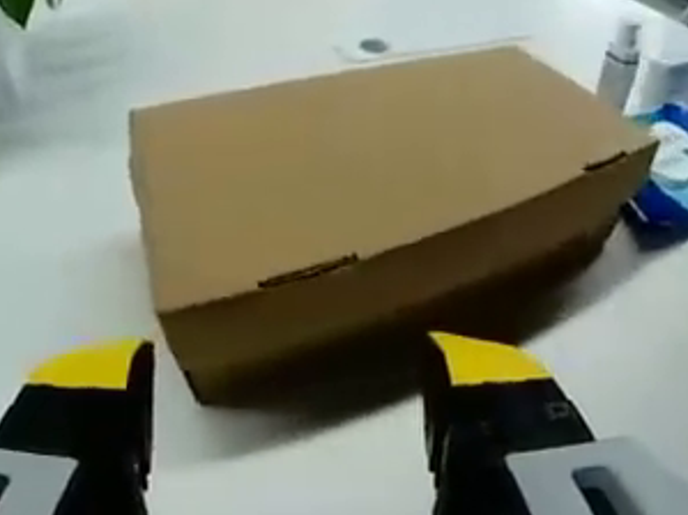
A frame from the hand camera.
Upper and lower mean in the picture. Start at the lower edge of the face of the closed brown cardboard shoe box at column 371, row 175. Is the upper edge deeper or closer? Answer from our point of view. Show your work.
Normal (right, down, forward): x=0.05, y=-0.66, z=-0.75
Result: deeper

